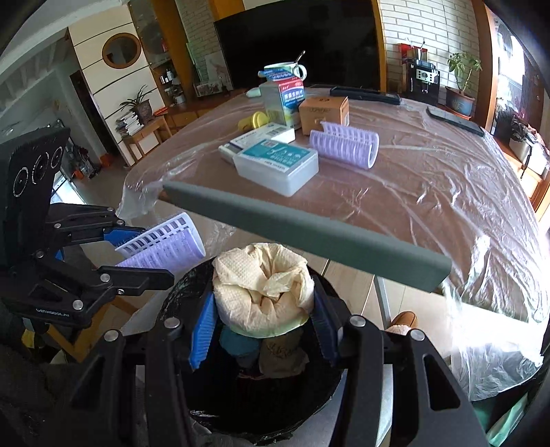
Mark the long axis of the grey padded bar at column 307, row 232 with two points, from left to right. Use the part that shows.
column 162, row 189 and column 447, row 278
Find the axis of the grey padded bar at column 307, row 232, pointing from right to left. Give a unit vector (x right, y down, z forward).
(-0.86, -0.26, 0.43)
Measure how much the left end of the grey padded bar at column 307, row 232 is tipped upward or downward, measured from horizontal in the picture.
17° up
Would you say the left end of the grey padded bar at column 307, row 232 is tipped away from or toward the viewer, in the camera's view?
Away
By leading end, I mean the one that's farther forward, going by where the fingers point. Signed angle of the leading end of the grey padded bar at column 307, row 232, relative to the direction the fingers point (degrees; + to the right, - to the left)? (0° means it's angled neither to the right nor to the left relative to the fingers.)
-58
